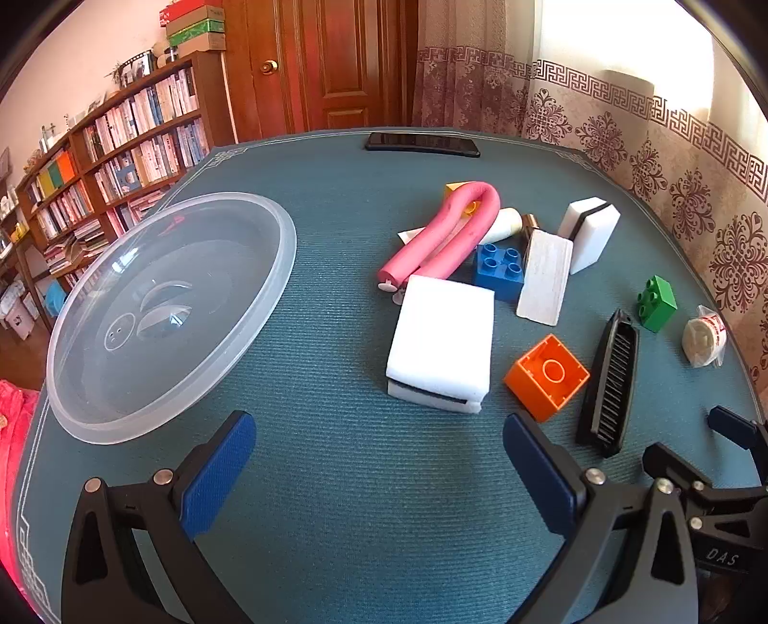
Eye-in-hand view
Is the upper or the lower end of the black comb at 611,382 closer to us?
Lower.
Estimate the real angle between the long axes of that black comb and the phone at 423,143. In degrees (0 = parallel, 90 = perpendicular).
60 degrees.
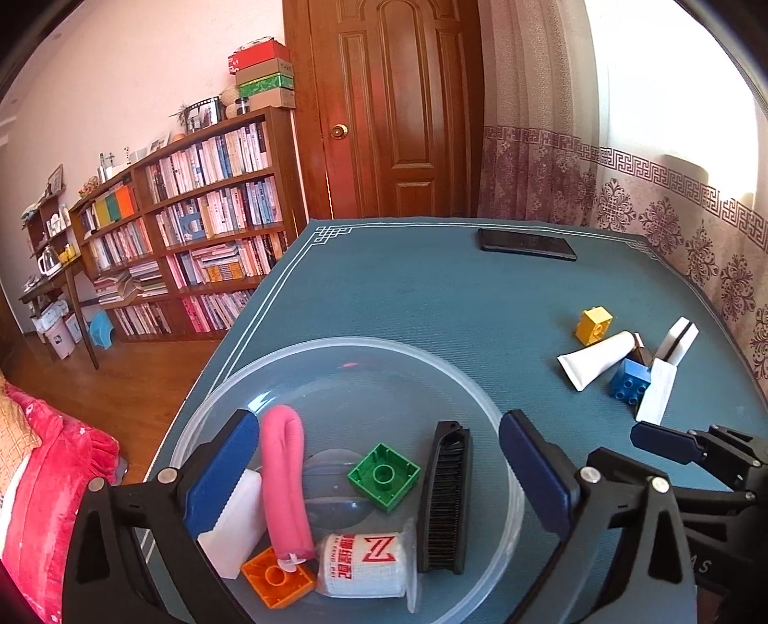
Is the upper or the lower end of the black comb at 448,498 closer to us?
Lower.
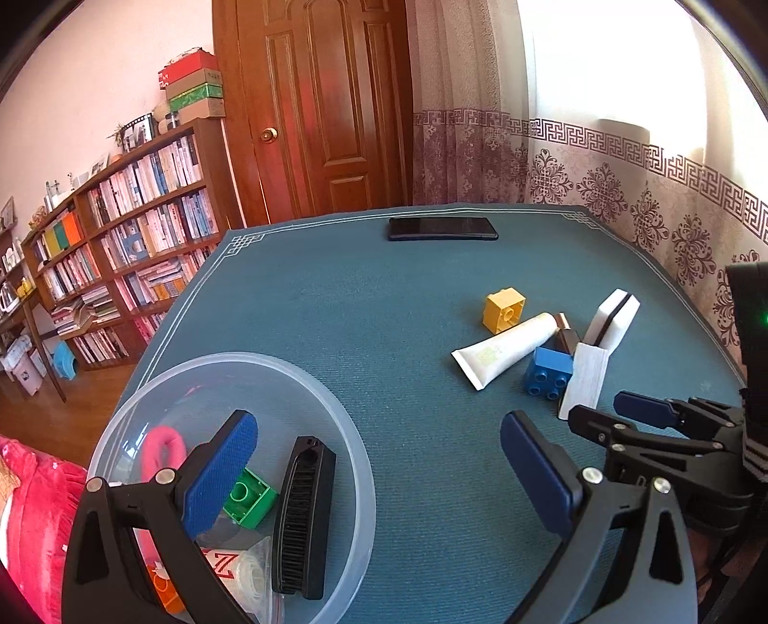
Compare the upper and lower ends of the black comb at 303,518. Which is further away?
Upper.
